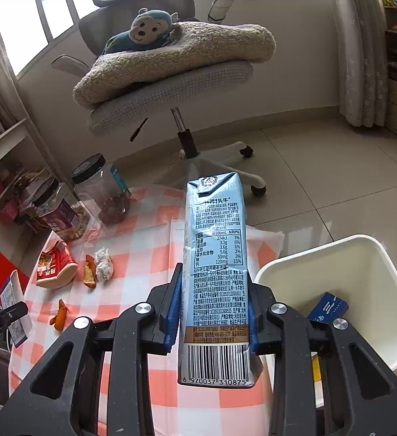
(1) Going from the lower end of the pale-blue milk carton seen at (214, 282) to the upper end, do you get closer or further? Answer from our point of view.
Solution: Further
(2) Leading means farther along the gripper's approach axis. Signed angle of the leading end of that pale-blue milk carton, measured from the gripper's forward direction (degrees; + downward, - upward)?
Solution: -40
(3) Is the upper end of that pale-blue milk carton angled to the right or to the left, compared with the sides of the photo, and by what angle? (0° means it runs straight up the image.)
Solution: To the right by 1 degree
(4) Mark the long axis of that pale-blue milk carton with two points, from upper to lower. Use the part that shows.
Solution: (215, 172) and (212, 389)
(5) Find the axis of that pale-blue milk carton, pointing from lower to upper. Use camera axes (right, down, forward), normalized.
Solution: (0.05, -0.82, 0.57)
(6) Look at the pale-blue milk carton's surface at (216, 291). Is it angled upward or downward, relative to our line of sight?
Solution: Upward
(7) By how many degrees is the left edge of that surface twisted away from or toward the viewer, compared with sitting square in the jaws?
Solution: Away from the viewer by 8 degrees
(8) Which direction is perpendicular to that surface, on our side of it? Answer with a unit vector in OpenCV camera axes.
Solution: (-0.20, -0.57, -0.80)
